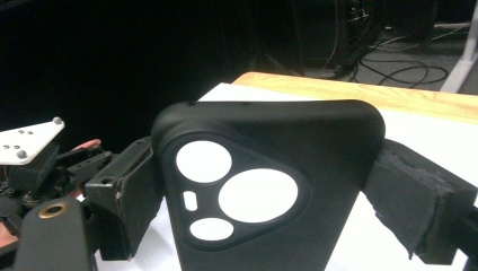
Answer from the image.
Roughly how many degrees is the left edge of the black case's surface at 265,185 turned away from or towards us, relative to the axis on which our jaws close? 2° towards.
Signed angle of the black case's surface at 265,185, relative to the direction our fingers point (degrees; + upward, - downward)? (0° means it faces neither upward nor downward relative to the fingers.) -8
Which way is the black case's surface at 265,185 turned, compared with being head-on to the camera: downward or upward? Down.
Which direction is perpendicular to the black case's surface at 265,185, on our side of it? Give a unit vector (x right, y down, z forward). x=0.04, y=0.44, z=-0.89
